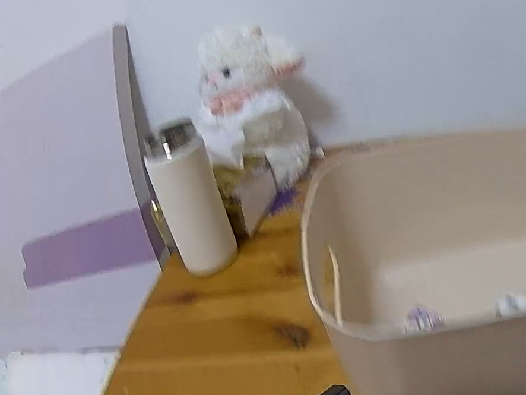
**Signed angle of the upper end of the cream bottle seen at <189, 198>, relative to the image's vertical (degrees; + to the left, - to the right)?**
19

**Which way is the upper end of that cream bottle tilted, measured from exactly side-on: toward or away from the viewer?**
Toward the viewer

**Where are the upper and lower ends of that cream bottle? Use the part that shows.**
<166, 125> and <216, 271>

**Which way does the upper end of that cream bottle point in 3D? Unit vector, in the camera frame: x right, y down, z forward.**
(-0.27, -0.87, -0.41)

